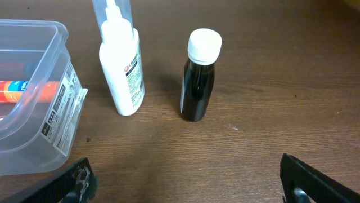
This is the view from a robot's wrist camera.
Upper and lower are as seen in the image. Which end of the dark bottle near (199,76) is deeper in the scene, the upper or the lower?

The lower end

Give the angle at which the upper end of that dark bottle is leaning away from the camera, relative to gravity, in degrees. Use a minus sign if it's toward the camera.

9

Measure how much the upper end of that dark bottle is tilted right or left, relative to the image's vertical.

10° right

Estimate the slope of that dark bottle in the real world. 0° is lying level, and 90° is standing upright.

81°

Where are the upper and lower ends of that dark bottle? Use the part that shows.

(207,29) and (191,121)

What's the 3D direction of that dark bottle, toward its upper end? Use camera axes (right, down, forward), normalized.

(0.07, -0.72, -0.69)

